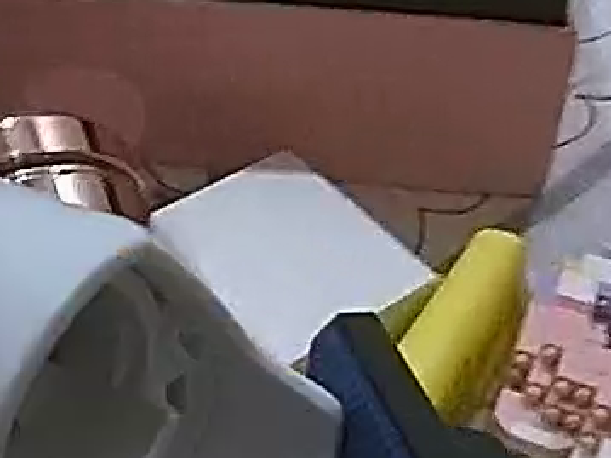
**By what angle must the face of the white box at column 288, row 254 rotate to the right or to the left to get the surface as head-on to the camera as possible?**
0°

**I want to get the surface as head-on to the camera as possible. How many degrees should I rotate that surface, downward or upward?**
Turn it 44° down

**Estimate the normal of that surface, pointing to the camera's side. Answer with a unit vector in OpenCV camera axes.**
x=0.00, y=-0.72, z=-0.70

